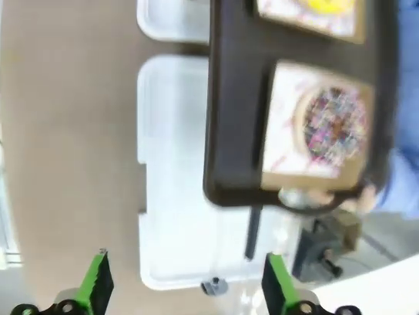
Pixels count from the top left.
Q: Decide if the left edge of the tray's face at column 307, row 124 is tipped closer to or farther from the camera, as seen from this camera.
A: closer
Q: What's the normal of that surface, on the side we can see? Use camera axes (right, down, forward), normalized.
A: (0.21, 0.21, -0.96)
